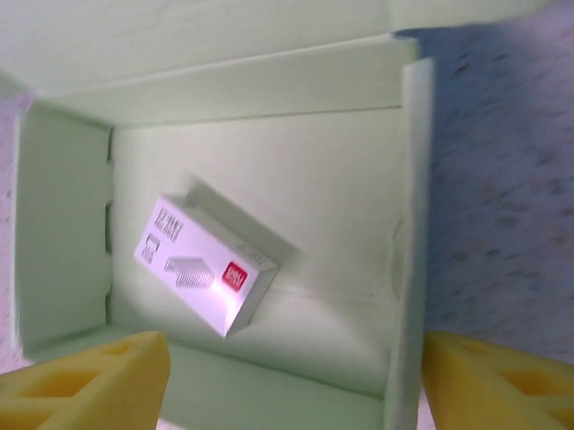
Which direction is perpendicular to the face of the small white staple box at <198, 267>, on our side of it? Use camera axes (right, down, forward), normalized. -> [-0.41, -0.01, -0.91]
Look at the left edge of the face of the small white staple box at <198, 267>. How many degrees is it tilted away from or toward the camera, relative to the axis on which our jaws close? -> 23° away.
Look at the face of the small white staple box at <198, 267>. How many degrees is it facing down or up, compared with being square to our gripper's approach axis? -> 27° up.
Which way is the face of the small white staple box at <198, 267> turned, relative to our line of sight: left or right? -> Left.
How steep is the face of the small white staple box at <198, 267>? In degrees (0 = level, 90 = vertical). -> 1°.
